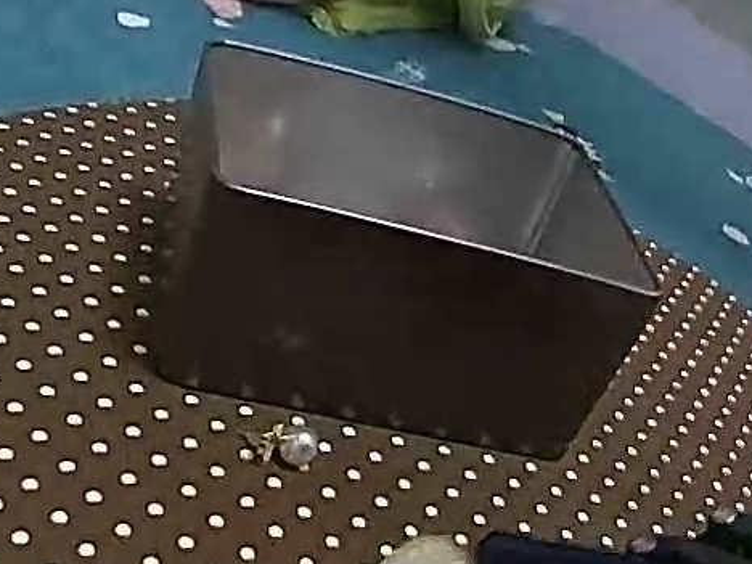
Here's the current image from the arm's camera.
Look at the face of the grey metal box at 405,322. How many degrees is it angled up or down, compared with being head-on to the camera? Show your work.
Normal (right, down, forward): (0.15, 0.60, -0.79)
Result: 40 degrees down

